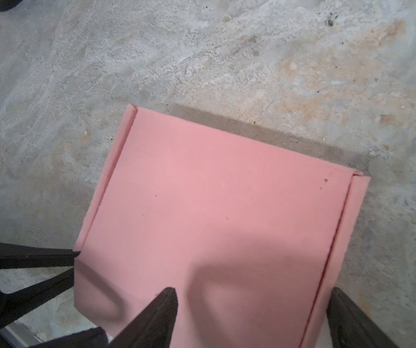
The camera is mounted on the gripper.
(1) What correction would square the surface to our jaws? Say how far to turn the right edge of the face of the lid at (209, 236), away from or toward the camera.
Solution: Turn it away from the camera by 15°
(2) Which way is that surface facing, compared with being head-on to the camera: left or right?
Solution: Left
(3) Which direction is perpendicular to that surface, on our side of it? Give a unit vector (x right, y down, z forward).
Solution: (-0.44, -0.20, -0.87)
